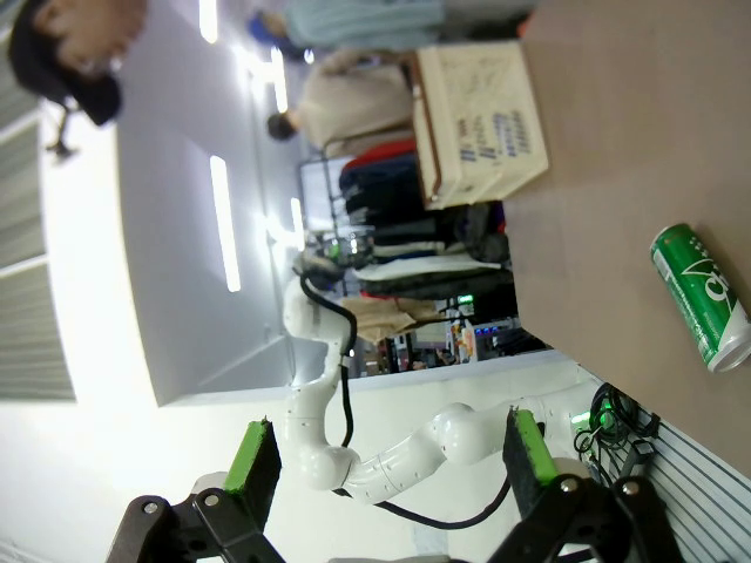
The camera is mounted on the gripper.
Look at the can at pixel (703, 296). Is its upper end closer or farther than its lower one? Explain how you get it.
Ends: upper (662, 230); lower (739, 364)
Axis, lower to upper (right, down, forward): [-0.04, -0.73, 0.68]
Result: farther

